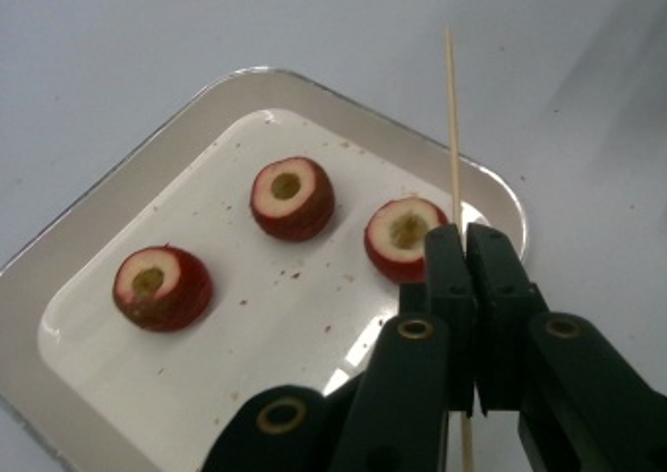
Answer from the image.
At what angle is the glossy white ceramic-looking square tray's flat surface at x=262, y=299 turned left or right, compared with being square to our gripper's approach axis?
3° left
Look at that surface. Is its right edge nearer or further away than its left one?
nearer
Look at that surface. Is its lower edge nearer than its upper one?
yes
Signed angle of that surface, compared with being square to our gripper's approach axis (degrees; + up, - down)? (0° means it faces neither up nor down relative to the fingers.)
44
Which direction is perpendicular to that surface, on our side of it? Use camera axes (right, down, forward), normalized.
(-0.20, -0.44, -0.88)
